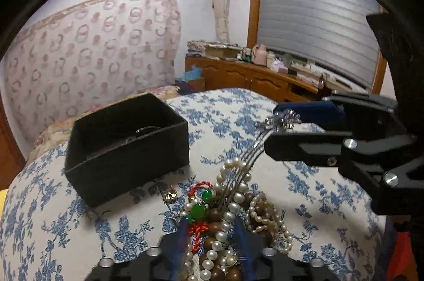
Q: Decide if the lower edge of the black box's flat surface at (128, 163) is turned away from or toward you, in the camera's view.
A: away from me
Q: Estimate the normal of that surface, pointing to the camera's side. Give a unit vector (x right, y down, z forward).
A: (0.58, 0.51, -0.64)
